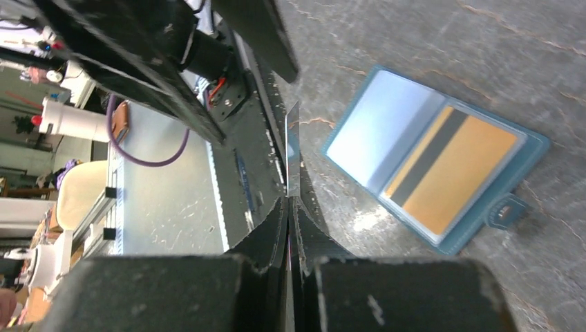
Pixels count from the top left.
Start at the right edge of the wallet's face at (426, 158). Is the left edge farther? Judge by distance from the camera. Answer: yes
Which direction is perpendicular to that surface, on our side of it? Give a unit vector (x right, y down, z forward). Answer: x=-0.66, y=-0.19, z=-0.73
